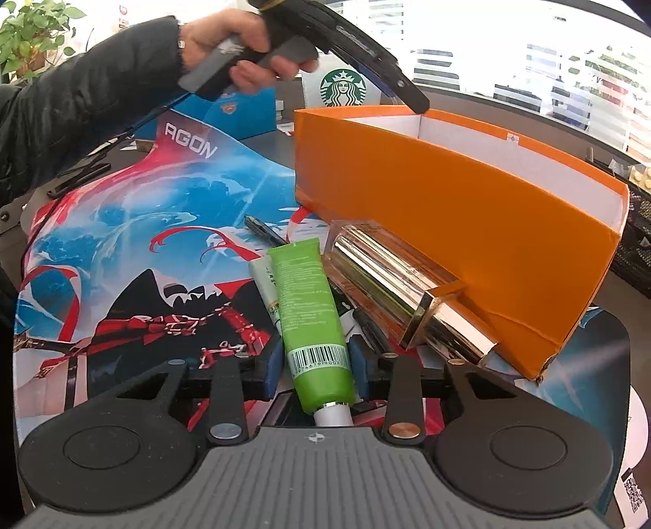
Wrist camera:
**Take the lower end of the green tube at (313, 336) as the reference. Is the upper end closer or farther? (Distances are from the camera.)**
farther

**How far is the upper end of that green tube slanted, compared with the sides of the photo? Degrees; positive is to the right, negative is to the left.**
-12

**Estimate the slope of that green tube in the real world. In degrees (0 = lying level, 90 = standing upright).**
8°

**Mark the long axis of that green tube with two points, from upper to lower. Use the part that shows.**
(293, 242) and (334, 428)

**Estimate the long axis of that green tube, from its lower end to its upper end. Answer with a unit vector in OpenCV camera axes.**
x=-0.21, y=-0.68, z=0.70

